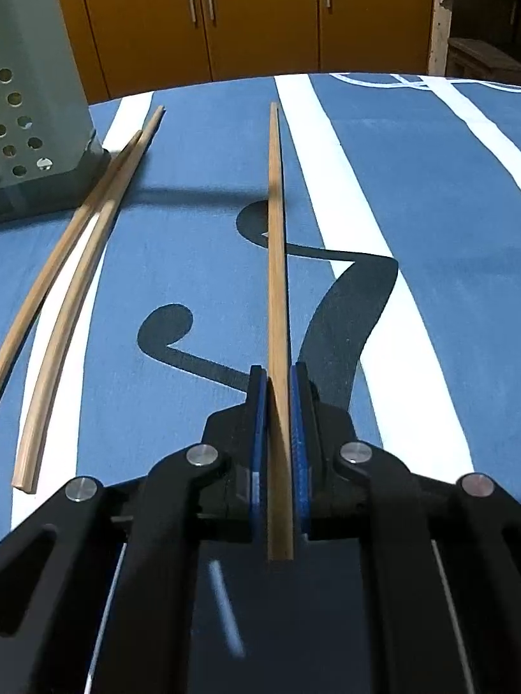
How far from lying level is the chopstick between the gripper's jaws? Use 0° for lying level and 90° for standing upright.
3°
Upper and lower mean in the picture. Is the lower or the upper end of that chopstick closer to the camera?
lower
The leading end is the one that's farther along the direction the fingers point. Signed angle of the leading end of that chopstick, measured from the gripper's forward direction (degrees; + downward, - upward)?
-32
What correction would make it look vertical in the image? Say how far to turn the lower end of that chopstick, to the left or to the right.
turn it left by 1°
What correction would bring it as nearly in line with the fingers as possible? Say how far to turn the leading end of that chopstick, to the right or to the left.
turn it right by 1°
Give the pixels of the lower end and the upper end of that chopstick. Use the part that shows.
(283,560) and (273,102)
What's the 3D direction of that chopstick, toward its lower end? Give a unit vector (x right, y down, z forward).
(-0.01, 0.84, -0.54)
